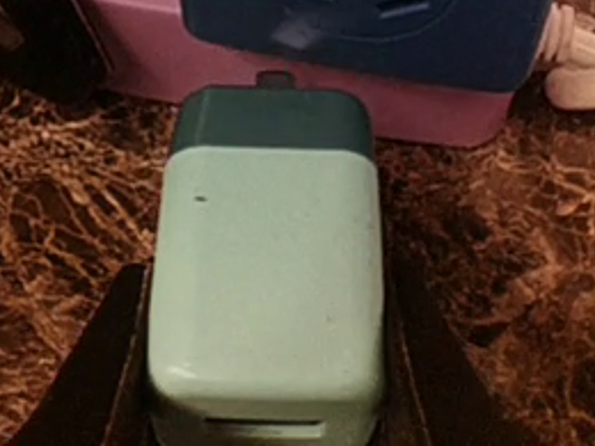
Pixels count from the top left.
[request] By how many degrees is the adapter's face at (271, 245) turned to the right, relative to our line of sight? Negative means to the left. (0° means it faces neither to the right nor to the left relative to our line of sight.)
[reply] 1
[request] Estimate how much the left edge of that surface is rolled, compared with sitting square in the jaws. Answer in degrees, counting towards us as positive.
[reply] 1
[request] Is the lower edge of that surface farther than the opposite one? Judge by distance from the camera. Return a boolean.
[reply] False
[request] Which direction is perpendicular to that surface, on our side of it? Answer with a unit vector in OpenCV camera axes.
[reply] (0.03, -0.55, -0.83)
